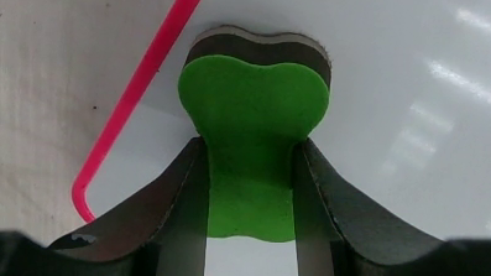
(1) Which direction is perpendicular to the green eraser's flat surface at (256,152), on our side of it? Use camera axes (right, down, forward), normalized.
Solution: x=0.01, y=0.64, z=-0.77
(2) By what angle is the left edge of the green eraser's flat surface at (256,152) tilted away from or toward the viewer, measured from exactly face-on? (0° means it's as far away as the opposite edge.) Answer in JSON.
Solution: {"direction": "toward", "degrees": 2}
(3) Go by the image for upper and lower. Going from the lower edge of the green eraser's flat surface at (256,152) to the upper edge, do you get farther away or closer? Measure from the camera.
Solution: Closer
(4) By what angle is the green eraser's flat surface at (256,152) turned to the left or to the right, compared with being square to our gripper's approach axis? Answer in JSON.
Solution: {"direction": "right", "degrees": 2}
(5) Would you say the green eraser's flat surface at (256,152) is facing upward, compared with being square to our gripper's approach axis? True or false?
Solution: True
